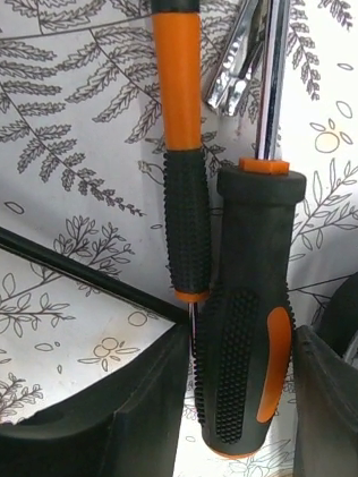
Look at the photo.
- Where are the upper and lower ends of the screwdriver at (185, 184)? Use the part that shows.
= (175, 0) and (193, 344)
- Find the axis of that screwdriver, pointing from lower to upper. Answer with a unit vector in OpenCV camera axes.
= (-0.05, -0.93, -0.37)
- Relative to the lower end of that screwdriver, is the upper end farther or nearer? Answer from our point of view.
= nearer
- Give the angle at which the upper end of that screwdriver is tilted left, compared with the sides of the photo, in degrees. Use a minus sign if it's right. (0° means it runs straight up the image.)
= 3
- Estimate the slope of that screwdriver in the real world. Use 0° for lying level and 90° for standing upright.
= 2°
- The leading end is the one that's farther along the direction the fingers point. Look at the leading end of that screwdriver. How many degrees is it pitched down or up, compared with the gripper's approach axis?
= 67° up
